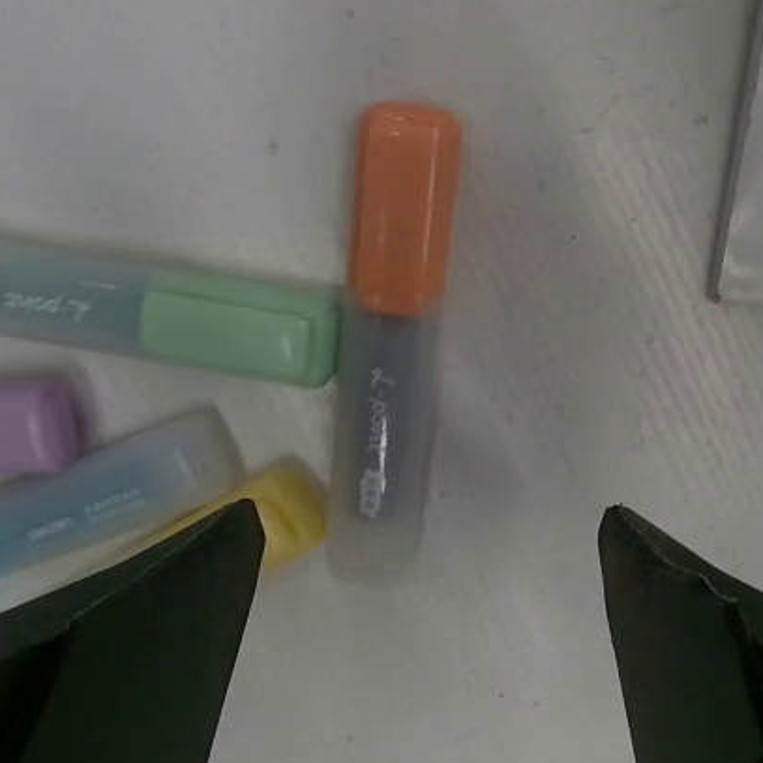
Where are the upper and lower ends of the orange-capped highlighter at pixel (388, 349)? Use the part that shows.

(404, 101) and (373, 581)

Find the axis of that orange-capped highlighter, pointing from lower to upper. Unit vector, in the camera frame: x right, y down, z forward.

[0.06, -0.94, -0.32]

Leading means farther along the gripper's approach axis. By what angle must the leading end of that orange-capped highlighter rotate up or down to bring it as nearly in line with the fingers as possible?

turn it 62° down

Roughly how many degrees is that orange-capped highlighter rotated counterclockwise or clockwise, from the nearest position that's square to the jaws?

6° clockwise

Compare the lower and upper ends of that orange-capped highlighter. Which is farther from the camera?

lower

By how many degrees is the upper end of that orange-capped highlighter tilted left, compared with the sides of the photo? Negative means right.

-4

